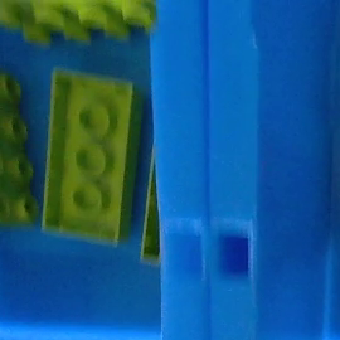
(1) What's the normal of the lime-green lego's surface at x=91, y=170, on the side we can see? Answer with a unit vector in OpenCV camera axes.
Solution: [-0.42, -0.03, -0.91]
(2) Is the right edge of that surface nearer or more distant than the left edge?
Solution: nearer
